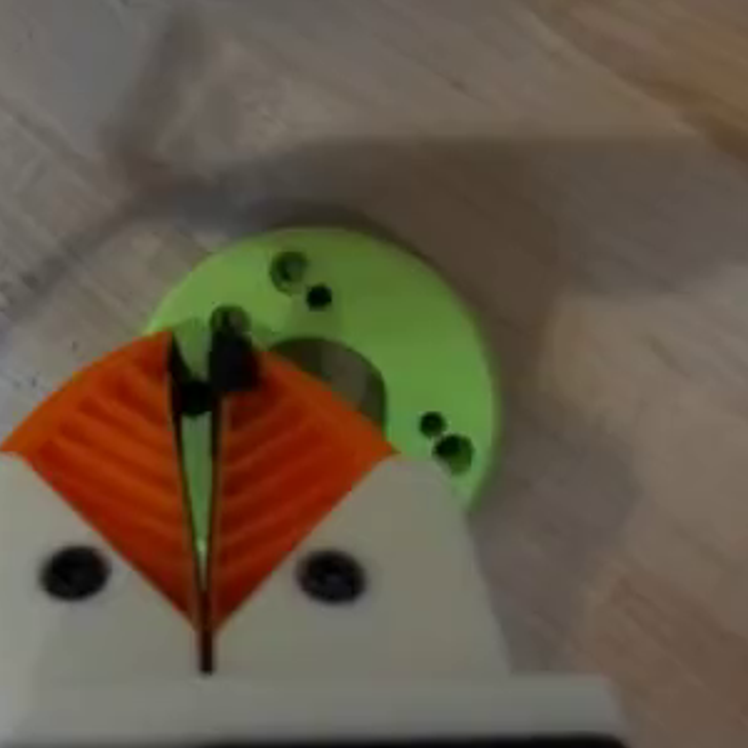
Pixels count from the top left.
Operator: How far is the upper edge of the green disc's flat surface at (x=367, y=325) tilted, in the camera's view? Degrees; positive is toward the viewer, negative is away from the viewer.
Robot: 4
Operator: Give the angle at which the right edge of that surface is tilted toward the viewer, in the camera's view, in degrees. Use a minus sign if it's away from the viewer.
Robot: -3
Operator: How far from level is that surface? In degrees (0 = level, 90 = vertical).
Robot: 3 deg.
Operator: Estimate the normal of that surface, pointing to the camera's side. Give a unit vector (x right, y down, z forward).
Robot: (0.05, 0.12, -0.99)
